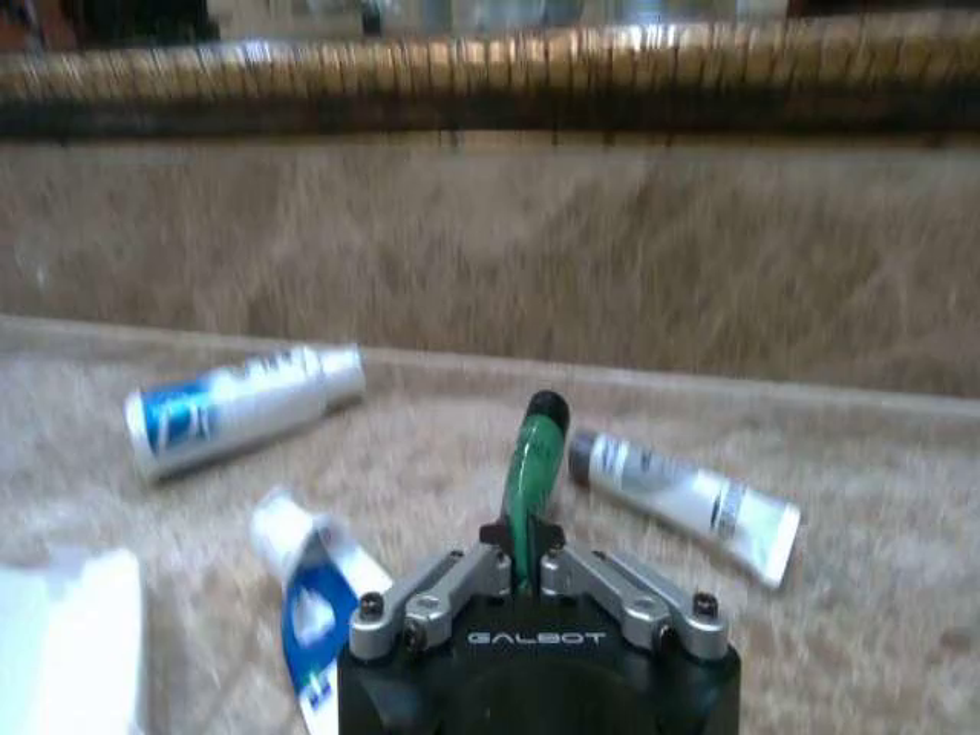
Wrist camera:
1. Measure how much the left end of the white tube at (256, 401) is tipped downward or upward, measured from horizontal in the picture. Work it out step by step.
Ends: left (133, 447); right (360, 362)
Result: Downward by 20°
